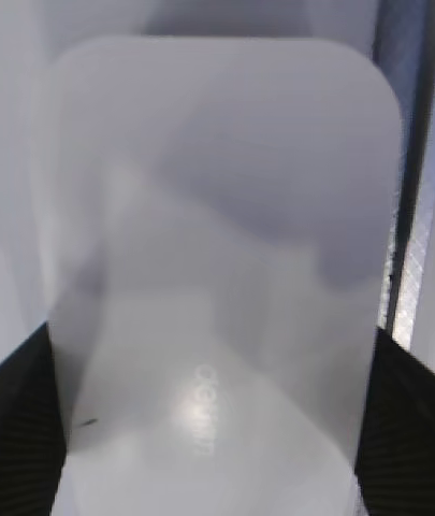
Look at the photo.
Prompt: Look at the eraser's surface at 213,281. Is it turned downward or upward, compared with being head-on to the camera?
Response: down

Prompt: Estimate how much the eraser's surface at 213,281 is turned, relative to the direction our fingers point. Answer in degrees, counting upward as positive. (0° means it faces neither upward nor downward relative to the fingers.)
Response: 6

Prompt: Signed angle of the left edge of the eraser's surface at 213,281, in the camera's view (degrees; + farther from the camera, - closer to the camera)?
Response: 2

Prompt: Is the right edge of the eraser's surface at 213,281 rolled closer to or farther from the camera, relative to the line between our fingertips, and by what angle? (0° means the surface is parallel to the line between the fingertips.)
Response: 4 degrees closer

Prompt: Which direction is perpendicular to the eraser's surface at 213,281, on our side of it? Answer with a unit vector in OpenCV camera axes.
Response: x=-0.03, y=0.36, z=-0.93

